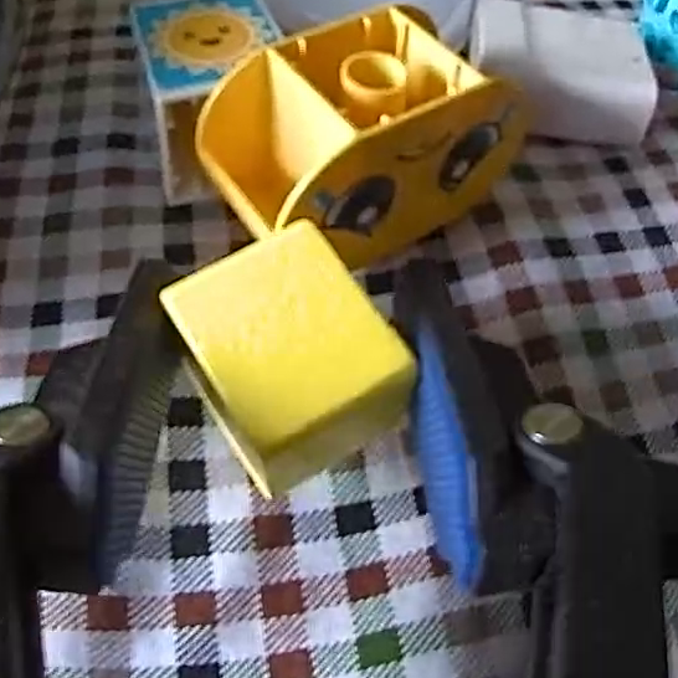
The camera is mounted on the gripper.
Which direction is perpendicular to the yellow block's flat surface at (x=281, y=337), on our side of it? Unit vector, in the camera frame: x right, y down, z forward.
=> (0.02, -0.43, -0.90)
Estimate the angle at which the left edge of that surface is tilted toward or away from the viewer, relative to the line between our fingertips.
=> away from the viewer by 3°
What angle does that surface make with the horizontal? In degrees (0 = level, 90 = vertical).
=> 7°
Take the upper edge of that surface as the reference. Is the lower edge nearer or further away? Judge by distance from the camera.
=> nearer
